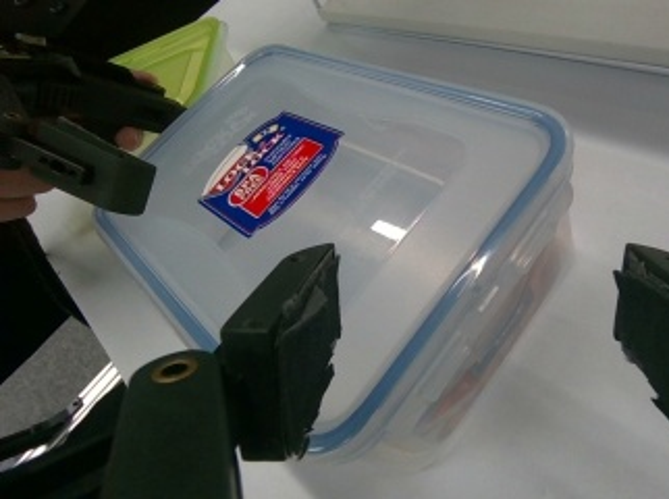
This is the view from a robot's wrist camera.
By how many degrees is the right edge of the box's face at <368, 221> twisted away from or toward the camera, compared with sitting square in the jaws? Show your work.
Normal (right, down, forward): (-0.48, -0.50, -0.72)
Line between the fingertips: (0.98, 0.01, -0.22)
Result: toward by 18°

